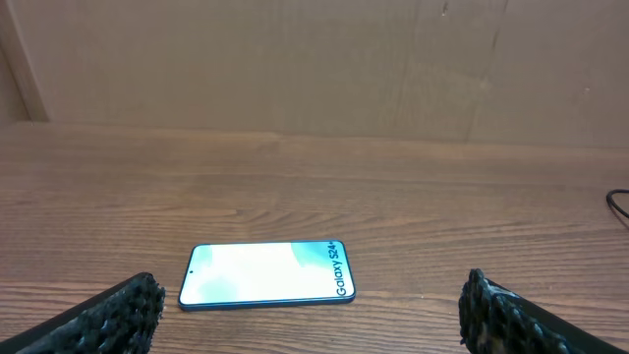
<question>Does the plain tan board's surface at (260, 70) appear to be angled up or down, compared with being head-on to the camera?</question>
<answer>down</answer>
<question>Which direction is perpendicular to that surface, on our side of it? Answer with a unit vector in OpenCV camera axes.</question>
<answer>x=0.01, y=0.48, z=-0.88</answer>
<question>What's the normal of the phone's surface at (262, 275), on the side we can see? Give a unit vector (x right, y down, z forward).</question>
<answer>x=0.04, y=-0.85, z=-0.52</answer>
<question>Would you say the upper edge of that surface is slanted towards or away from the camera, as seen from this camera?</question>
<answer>away from the camera</answer>
